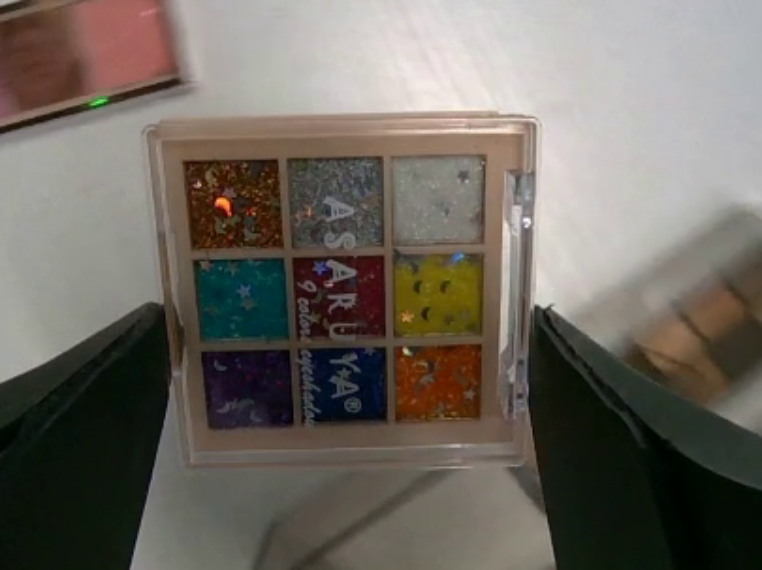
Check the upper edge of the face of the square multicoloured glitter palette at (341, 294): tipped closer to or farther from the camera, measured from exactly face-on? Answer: Closer to the camera
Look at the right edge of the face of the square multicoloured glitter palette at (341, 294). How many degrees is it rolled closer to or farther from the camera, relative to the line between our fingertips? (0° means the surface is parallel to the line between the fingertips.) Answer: Farther from the camera by 3°
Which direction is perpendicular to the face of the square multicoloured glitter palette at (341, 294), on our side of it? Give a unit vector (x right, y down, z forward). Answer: (0.04, 0.35, -0.94)
